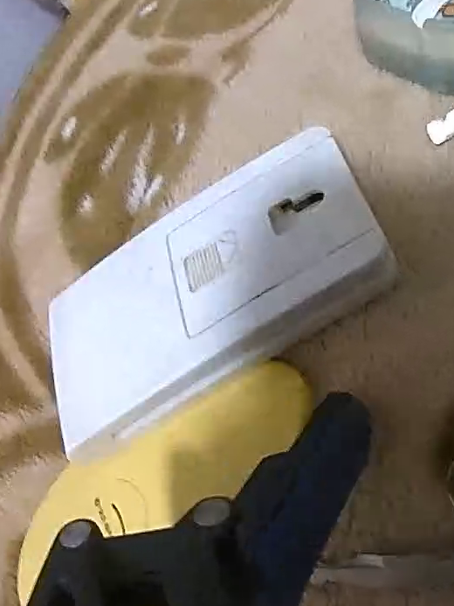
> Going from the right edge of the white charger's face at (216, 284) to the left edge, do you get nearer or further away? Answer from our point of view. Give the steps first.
Normal (right, down, forward): (-0.50, -0.37, -0.78)
Result: Further away
